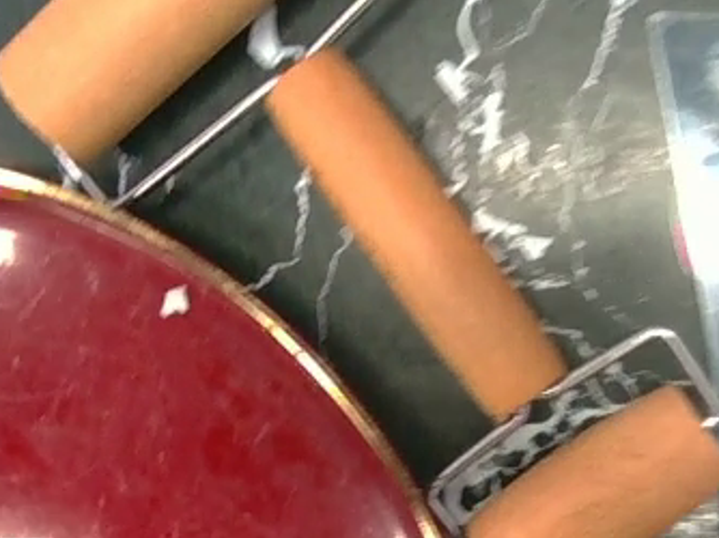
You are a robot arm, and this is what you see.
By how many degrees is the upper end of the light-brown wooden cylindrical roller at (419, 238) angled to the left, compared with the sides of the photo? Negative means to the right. 36
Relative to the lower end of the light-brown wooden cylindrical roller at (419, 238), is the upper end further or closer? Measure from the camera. Further.
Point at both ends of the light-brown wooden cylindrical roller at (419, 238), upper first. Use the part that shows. (295, 65) and (534, 398)
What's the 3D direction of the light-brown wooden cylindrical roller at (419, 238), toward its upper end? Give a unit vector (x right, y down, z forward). [-0.58, -0.80, 0.17]
